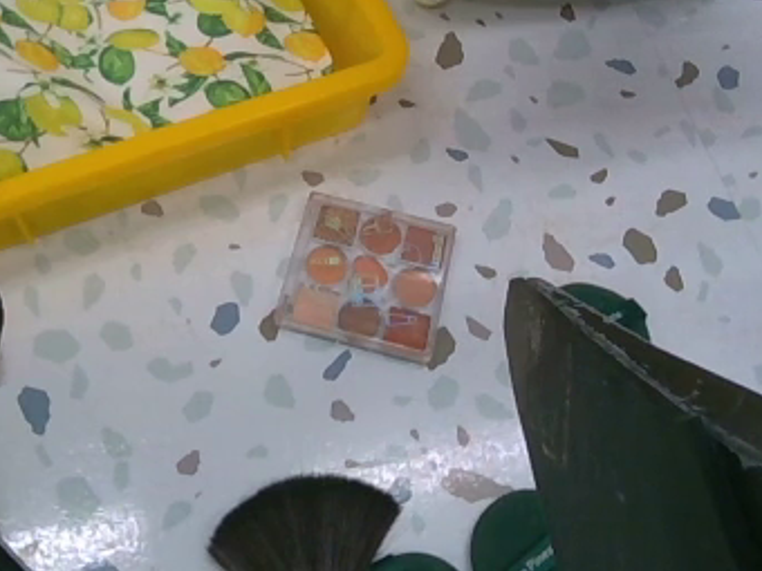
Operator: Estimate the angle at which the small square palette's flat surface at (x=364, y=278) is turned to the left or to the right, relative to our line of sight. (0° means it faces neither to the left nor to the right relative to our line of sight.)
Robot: to the right by 4°
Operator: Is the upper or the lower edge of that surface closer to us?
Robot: the lower edge
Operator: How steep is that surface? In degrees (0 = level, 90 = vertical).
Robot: 3°
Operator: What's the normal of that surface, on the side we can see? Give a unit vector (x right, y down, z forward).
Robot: (0.09, -0.33, -0.94)
